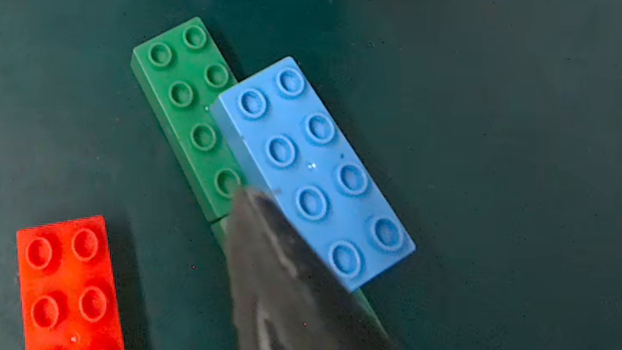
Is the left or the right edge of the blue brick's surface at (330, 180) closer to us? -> left
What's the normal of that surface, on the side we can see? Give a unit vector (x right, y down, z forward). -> x=0.37, y=-0.19, z=-0.91
